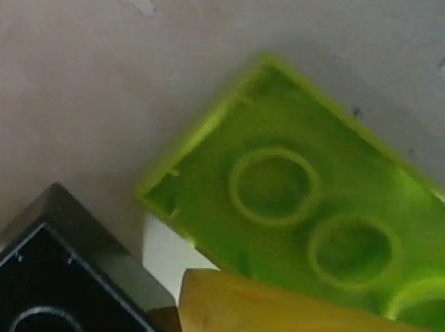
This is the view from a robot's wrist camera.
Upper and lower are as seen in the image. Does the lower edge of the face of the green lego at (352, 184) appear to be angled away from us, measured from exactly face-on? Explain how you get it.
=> Normal (right, down, forward): (0.14, 0.25, -0.96)
Result: yes
